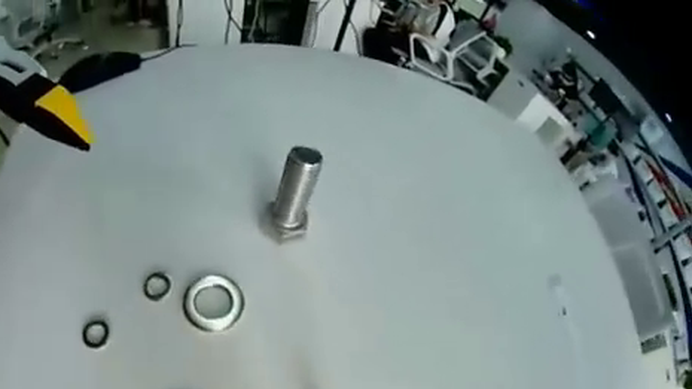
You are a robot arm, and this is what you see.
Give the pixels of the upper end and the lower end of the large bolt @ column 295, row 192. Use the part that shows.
column 307, row 147 and column 282, row 237
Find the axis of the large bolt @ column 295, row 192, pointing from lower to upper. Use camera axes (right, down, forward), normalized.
(0.33, -0.69, -0.64)
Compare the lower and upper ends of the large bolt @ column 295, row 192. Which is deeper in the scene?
lower
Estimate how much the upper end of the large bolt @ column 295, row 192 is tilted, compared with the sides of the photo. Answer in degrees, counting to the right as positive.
15
